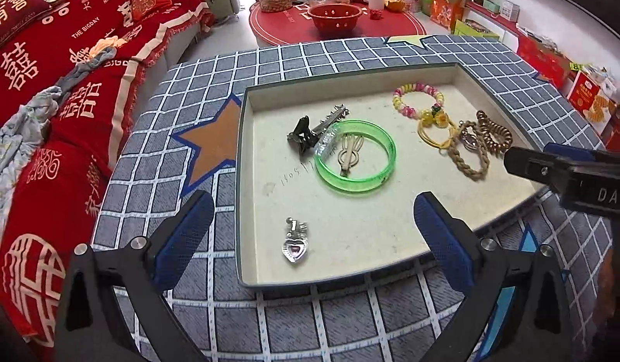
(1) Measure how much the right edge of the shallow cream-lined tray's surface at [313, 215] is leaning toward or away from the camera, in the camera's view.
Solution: 5° toward the camera
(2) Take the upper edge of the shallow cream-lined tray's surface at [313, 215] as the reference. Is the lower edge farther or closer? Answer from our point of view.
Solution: closer
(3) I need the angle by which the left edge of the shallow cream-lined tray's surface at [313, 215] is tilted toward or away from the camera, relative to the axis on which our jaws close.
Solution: 5° away from the camera
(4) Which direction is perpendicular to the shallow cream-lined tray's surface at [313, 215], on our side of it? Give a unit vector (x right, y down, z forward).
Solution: [-0.08, -0.54, -0.84]
